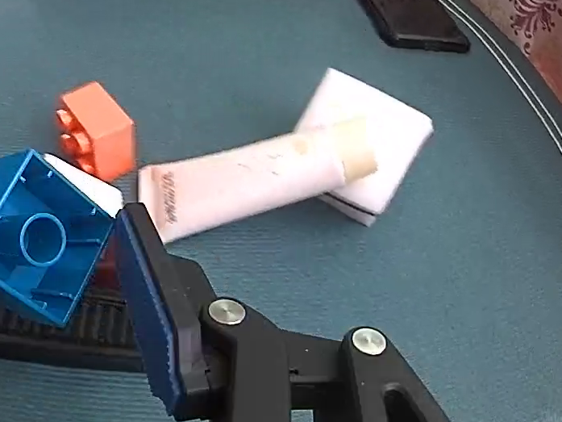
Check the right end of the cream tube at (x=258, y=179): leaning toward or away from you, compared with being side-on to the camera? toward
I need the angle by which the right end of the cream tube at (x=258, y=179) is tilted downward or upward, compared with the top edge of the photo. 16 degrees up
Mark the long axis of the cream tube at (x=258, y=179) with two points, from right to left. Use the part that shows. (x=371, y=142) and (x=141, y=209)
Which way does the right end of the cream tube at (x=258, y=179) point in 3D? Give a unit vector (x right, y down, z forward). (0.96, -0.23, -0.15)
